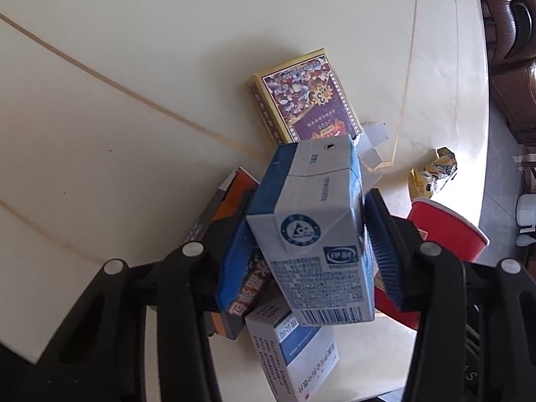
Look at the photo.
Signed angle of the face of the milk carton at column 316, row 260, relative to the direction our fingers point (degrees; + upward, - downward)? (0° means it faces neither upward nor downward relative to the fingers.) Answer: -5
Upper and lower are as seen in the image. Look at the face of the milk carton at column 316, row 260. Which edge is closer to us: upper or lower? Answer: the upper edge
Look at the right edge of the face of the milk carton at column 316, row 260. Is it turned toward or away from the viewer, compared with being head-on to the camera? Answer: toward
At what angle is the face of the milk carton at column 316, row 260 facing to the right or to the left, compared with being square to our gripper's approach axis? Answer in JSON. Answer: {"direction": "left", "degrees": 7}
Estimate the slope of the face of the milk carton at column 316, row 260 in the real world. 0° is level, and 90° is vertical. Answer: 48°
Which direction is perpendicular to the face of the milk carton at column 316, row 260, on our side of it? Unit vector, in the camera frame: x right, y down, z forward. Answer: [-0.26, 0.56, -0.79]
